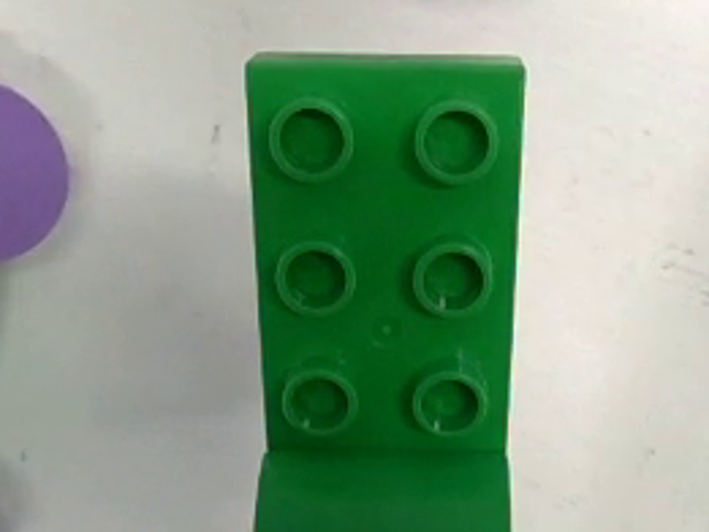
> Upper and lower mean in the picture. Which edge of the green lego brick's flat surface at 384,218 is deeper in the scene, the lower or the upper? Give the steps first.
Normal (right, down, forward): (-0.01, 0.28, -0.96)
Result: Lower
